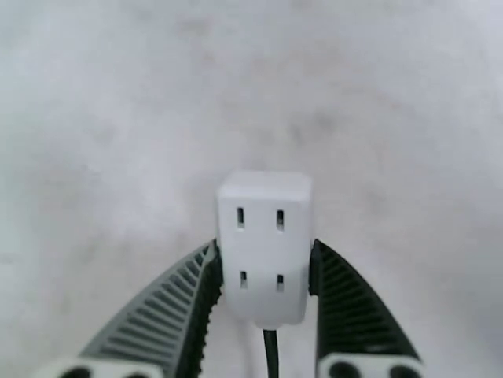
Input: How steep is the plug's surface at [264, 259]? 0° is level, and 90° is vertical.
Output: 6°
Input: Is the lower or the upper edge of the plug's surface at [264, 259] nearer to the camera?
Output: upper
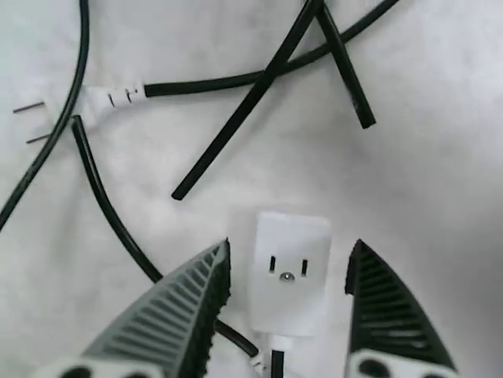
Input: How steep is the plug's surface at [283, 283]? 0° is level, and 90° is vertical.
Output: 4°
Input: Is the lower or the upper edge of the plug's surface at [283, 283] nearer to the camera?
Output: upper
